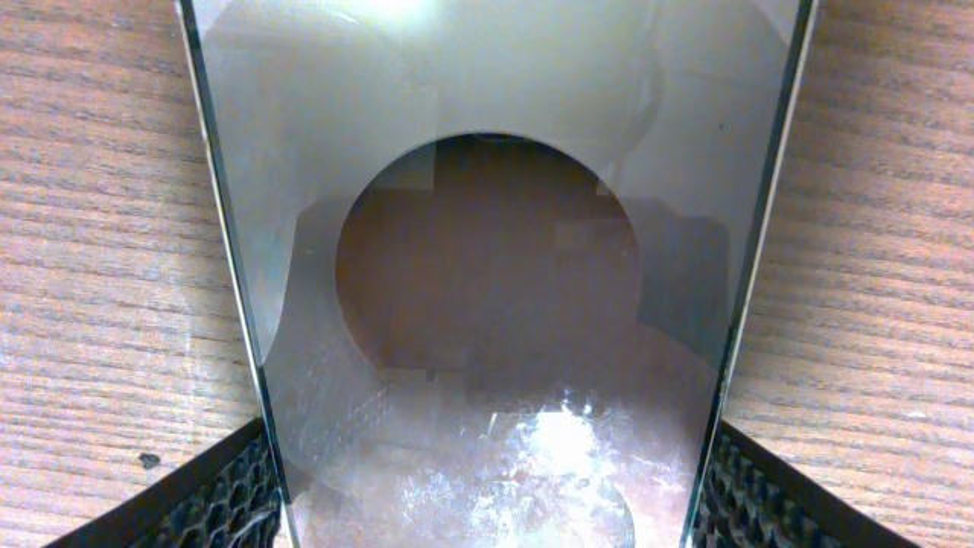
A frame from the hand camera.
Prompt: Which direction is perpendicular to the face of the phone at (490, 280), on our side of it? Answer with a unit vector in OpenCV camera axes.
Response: x=-0.02, y=0.36, z=-0.93

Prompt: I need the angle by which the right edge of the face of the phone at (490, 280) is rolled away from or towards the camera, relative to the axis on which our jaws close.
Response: 1° towards

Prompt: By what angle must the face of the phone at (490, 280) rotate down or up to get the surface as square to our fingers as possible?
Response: Turn it 5° down

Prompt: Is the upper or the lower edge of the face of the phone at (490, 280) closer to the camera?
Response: Upper

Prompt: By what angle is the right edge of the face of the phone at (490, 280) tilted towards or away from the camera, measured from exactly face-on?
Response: 1° towards

